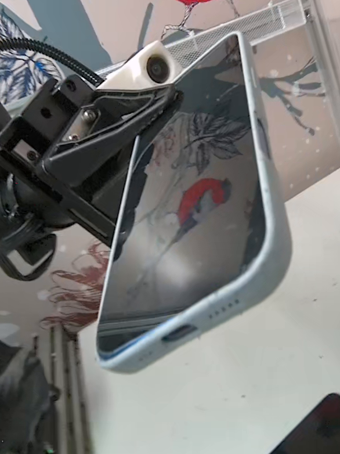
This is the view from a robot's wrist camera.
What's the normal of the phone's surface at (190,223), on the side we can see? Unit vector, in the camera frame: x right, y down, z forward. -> x=-0.71, y=-0.51, z=-0.48
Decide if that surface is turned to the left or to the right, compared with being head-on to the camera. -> To the left
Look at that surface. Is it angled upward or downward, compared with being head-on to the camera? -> Upward
